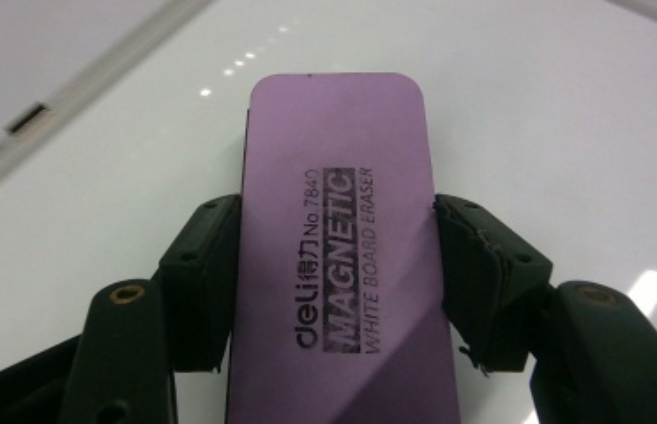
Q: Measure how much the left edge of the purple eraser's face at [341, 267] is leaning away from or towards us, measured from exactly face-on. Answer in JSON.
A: {"direction": "towards", "degrees": 4}
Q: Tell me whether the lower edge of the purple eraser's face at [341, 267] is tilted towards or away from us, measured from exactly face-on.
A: towards
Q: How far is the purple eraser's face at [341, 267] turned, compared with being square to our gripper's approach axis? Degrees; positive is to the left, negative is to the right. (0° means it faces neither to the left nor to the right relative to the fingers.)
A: 2
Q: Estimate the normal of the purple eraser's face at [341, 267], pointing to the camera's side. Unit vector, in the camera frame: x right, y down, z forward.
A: [0.04, -0.36, -0.93]
